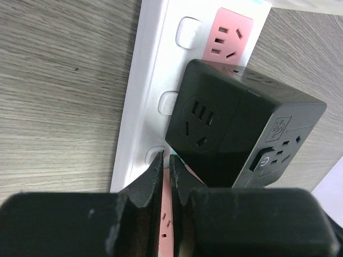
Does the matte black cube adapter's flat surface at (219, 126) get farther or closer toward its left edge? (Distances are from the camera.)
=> farther
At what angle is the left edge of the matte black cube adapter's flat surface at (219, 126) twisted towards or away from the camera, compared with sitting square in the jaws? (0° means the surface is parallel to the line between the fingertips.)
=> away from the camera by 52 degrees
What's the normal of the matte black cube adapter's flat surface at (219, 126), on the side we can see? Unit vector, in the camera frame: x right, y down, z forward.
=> [-0.78, 0.09, -0.62]
